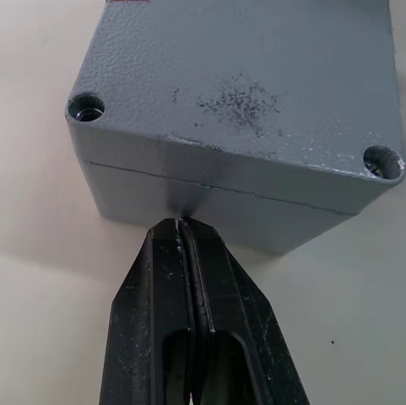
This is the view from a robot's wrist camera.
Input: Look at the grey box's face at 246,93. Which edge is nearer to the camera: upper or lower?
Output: the lower edge
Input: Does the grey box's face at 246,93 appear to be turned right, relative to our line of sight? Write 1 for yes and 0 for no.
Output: 1
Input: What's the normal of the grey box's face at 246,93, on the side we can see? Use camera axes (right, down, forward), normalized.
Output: x=0.20, y=-0.39, z=-0.90
